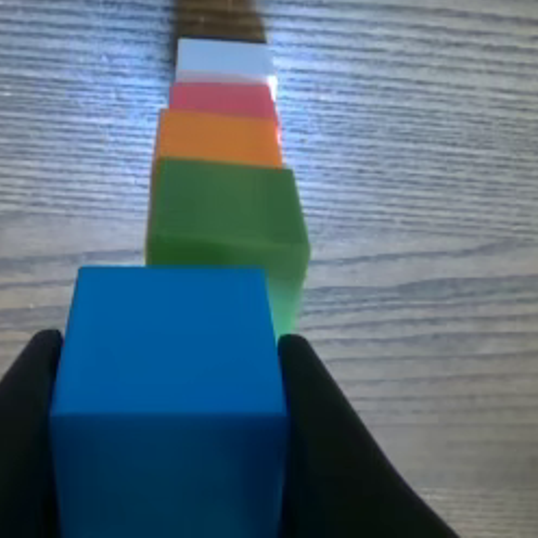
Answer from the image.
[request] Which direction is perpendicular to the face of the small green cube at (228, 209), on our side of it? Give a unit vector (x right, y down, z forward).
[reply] [0.13, -0.71, -0.69]
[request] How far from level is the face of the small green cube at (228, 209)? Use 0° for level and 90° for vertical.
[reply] 81 degrees.
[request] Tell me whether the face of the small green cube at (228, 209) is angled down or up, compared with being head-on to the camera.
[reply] Up.
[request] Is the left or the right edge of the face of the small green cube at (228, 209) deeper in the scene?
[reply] Right.
